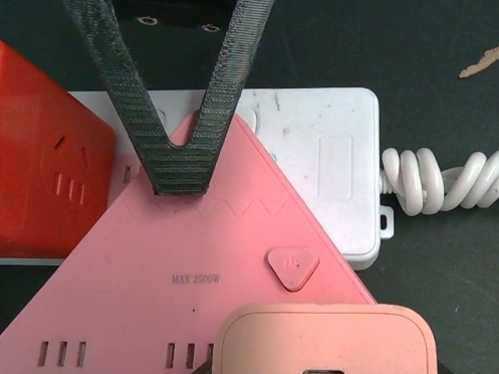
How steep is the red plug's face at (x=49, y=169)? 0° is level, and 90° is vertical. 88 degrees
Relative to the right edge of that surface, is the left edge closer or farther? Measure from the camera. Closer
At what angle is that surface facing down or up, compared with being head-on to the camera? 5 degrees up
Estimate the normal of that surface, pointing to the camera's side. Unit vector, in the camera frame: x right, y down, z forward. x=0.97, y=-0.02, z=-0.26
